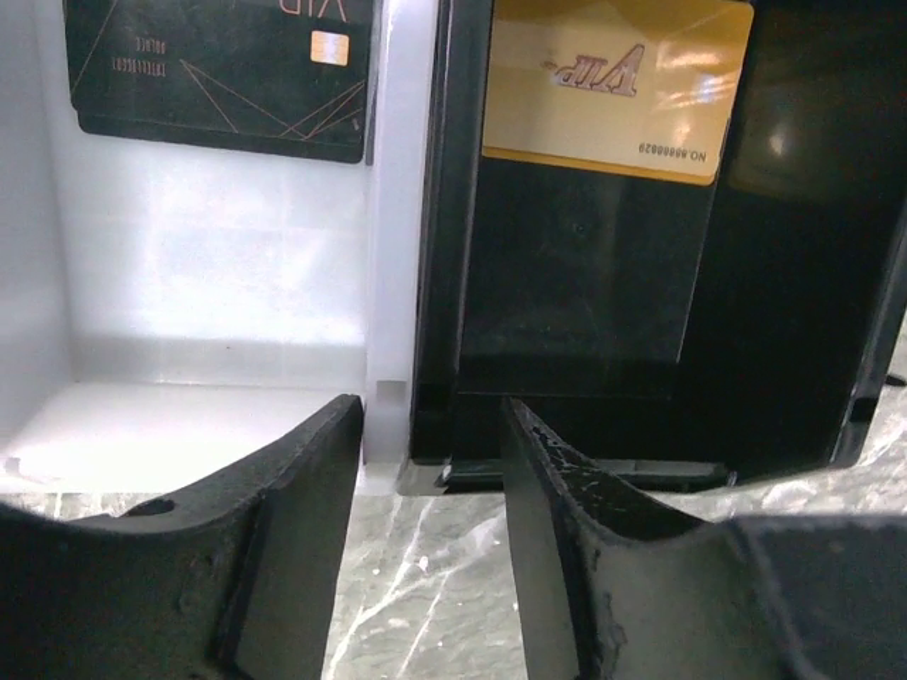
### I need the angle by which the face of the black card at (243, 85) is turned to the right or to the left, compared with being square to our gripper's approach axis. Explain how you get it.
Normal (right, down, forward): (0.12, 0.29, -0.95)
Fingers: (0.01, -0.76, 0.65)
Result: 9° right.

